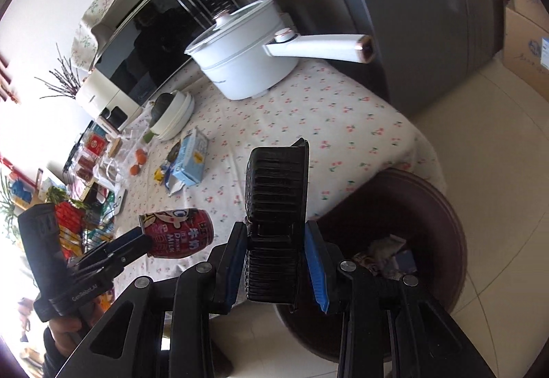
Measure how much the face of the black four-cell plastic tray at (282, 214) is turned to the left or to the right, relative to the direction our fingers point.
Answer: 1° left
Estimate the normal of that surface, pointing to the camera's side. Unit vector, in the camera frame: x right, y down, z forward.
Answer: [-0.02, 0.00, -1.00]
